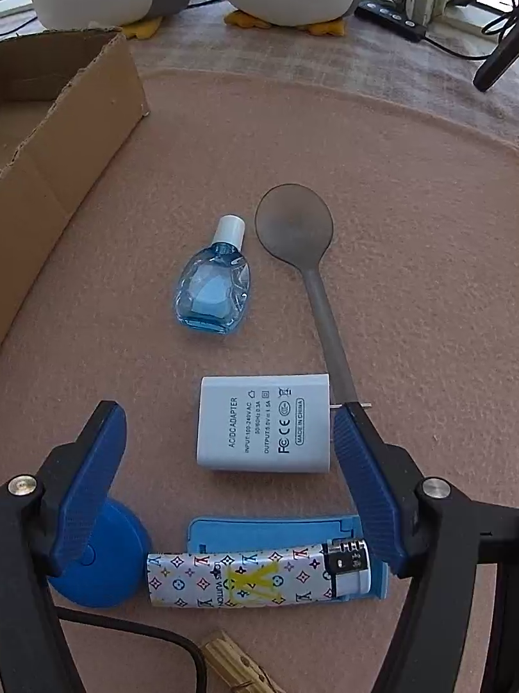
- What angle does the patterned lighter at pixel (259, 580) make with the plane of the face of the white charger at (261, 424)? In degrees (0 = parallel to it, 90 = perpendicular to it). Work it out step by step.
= Ends: right (369, 560); left (147, 585)
Axis, left to right (right, down, forward): [0.99, -0.15, 0.03]
Other normal: [-0.10, -0.31, -0.95]
Result: 5 degrees
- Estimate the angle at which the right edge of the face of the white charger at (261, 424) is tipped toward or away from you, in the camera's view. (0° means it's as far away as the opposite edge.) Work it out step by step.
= Normal (right, down, forward): [-0.10, -0.31, -0.95]
Result: Toward by 5 degrees
